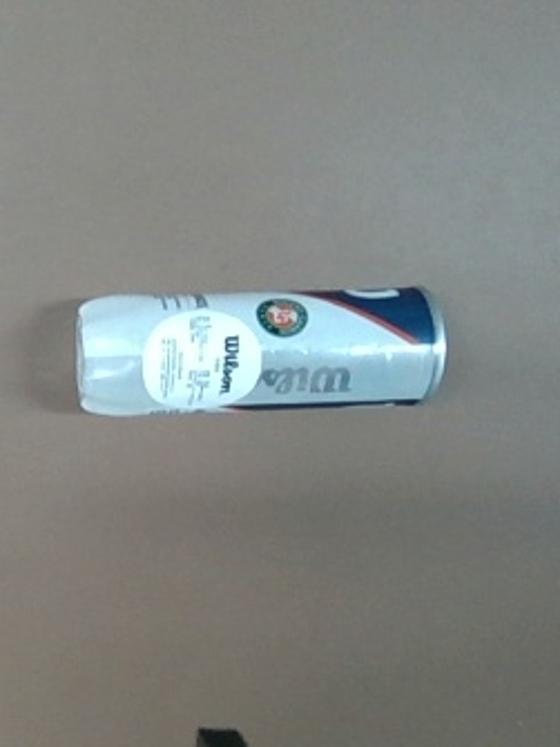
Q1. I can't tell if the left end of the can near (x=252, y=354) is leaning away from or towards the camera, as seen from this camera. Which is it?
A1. towards

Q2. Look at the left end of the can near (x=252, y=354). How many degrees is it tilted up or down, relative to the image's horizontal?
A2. down by 2 degrees

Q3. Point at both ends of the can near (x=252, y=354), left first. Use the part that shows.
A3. (x=78, y=359) and (x=445, y=348)

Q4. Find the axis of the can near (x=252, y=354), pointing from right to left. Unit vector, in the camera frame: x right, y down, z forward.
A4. [-0.96, 0.02, -0.28]

